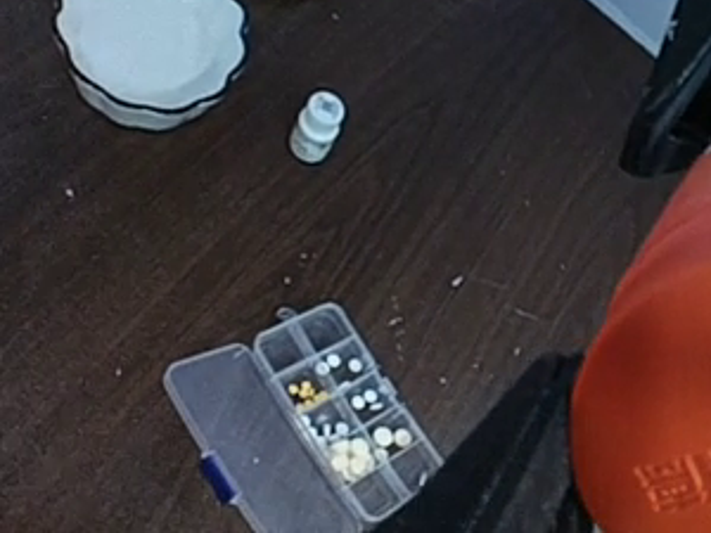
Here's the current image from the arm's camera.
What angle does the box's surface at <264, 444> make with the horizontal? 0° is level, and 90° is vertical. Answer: 2°
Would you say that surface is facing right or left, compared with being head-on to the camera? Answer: right
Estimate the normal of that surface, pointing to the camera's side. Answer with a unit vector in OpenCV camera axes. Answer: [0.27, -0.35, -0.90]
